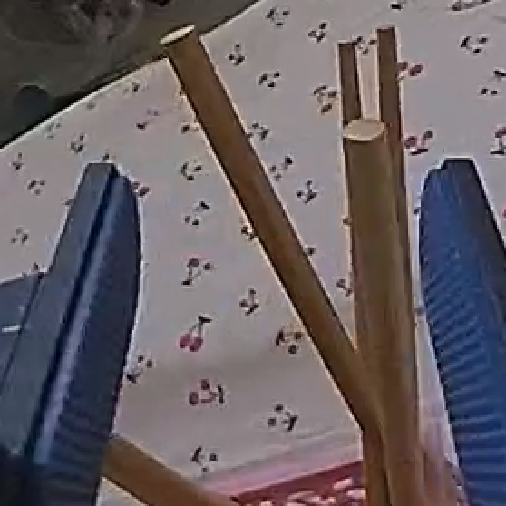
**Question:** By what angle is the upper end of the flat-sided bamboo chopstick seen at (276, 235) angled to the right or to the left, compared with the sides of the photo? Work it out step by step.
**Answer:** Ends: upper (174, 31); lower (381, 436)
Result: 27 degrees to the left

